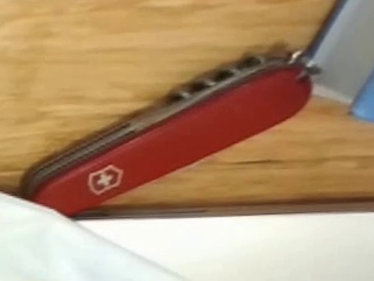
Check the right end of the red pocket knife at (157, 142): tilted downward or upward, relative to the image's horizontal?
up

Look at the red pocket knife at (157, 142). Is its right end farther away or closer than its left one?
farther away

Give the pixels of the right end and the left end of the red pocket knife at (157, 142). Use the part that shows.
(311, 69) and (27, 204)

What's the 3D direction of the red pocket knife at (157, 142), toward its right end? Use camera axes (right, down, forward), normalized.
x=0.87, y=-0.43, z=0.22

